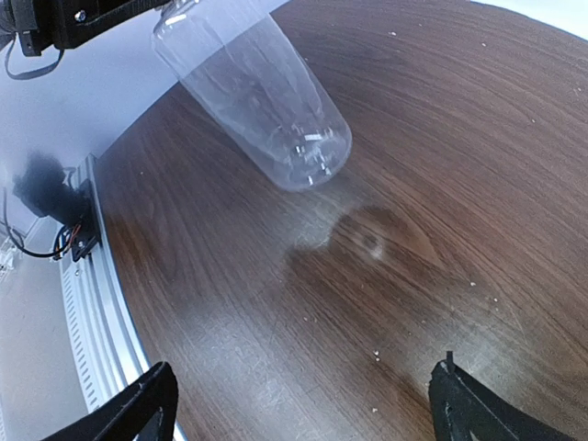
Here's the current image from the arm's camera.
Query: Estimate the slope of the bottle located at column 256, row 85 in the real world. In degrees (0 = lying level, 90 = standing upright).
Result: 70 degrees.
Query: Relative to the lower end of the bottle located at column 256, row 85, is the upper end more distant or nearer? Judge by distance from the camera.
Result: Nearer.
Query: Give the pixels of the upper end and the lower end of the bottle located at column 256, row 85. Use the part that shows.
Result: column 174, row 0 and column 334, row 173
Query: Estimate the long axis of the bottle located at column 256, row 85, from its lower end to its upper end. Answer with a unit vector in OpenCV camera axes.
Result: (-0.61, -0.56, -0.56)
